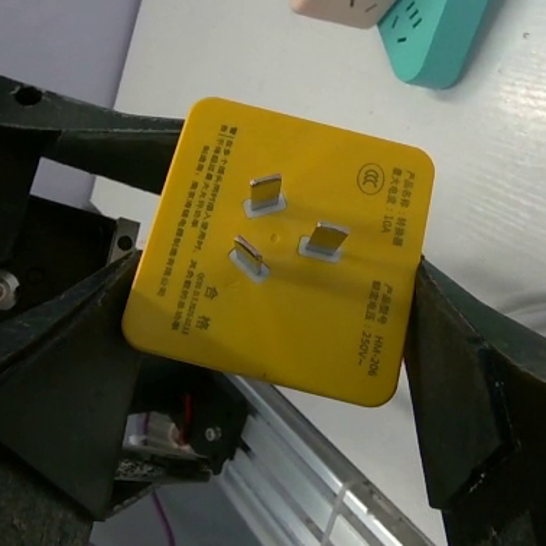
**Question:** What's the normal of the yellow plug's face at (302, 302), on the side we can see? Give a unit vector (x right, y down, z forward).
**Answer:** [0.02, -0.14, -0.99]

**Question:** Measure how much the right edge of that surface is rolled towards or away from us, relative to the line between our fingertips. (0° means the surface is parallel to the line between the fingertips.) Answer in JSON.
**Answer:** {"direction": "away", "degrees": 4}

